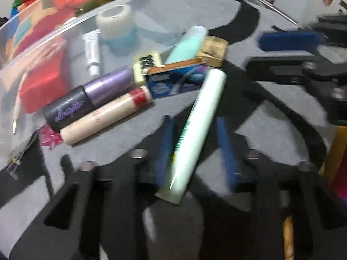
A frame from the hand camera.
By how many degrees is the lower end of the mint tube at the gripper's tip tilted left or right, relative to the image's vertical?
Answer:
left by 21 deg
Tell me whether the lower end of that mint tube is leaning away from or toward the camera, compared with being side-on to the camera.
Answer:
toward the camera
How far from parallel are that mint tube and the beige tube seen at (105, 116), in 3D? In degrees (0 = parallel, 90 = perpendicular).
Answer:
35 deg
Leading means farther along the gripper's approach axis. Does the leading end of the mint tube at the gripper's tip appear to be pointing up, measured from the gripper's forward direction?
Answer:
yes
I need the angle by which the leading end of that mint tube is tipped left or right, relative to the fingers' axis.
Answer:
right by 22 deg
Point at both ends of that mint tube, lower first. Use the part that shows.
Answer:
(168, 201) and (218, 69)
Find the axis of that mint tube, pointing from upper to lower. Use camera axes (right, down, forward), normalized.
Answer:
x=-0.38, y=0.86, z=-0.35
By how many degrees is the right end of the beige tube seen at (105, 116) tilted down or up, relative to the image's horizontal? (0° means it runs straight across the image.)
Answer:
up by 29 deg
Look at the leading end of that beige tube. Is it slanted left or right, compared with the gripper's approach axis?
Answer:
right
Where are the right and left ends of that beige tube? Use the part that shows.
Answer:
(149, 91) and (62, 140)
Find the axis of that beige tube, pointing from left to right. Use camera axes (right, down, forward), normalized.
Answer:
x=0.84, y=-0.53, z=0.12
